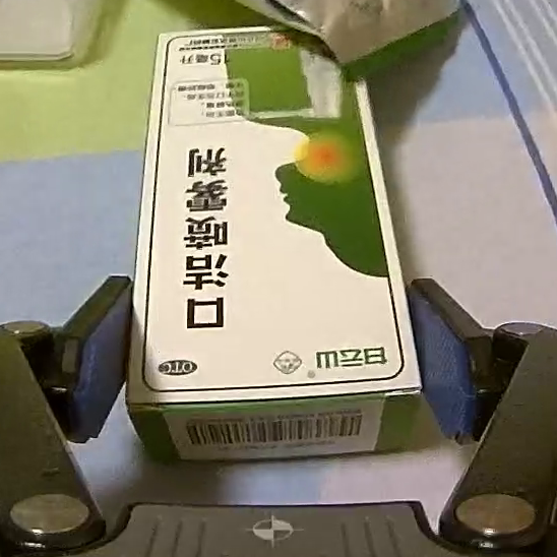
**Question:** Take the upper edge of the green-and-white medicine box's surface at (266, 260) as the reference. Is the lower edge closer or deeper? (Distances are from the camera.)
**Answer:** Closer.

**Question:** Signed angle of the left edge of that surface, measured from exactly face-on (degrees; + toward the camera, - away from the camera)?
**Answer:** -2

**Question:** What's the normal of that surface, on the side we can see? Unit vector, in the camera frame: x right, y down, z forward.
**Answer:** x=-0.02, y=-0.57, z=-0.82

